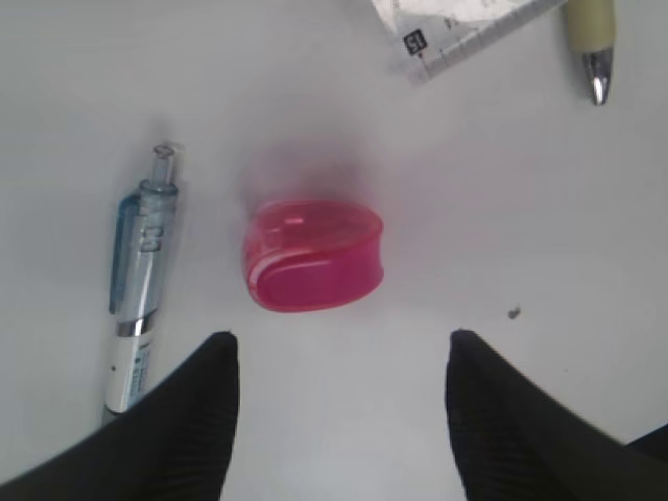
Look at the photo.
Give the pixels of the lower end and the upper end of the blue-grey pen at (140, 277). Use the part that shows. (121, 420) and (156, 143)
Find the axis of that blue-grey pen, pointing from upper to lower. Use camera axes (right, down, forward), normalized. (-0.24, 0.88, 0.40)
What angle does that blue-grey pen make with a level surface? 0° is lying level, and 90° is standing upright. 3 deg.
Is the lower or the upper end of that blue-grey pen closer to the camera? The upper end.
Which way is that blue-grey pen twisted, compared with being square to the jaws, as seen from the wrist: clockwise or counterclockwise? Clockwise.
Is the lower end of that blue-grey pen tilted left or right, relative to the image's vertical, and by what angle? Left by 7 deg.
